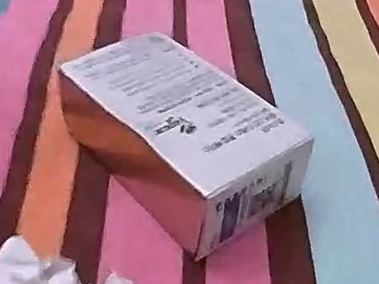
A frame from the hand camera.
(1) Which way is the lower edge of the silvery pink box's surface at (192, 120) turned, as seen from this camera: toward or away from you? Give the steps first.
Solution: Normal (right, down, forward): [0.08, -0.74, -0.66]
Result: Toward
